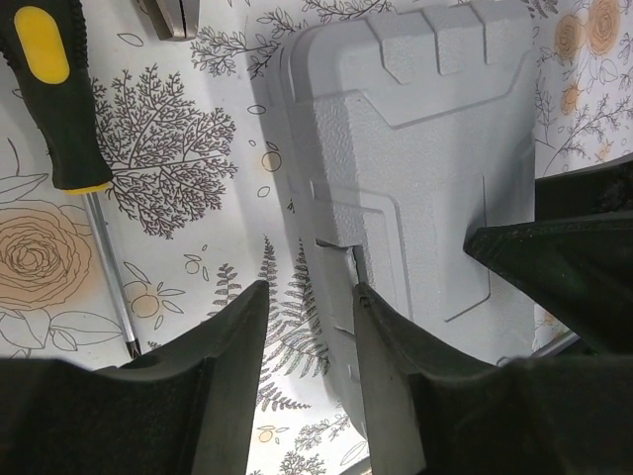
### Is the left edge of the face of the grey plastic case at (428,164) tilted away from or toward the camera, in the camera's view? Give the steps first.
Normal (right, down, forward): (0.47, 0.22, -0.86)
Result: Toward

